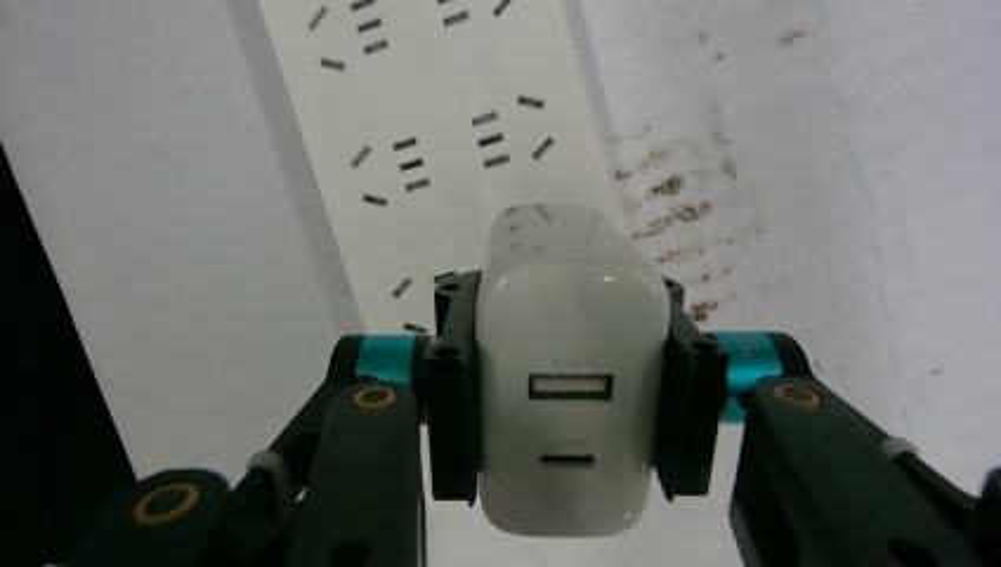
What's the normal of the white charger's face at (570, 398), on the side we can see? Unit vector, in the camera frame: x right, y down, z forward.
[-0.04, 0.28, -0.96]
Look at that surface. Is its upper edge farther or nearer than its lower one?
nearer
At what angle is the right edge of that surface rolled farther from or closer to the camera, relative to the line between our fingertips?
closer to the camera by 2°
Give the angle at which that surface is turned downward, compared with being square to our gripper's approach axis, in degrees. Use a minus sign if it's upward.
-1
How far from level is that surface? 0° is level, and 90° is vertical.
9°
